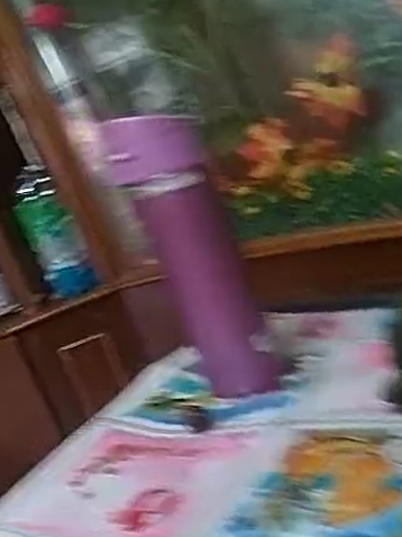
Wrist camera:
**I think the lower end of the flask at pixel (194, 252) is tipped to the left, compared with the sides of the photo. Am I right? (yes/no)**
no

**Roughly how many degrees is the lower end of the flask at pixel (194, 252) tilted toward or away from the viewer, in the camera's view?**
8 deg away

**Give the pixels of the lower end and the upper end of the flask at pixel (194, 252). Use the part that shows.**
(247, 398) and (134, 111)

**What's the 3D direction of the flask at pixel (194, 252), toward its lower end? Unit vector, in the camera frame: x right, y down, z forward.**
[0.32, 0.93, 0.15]

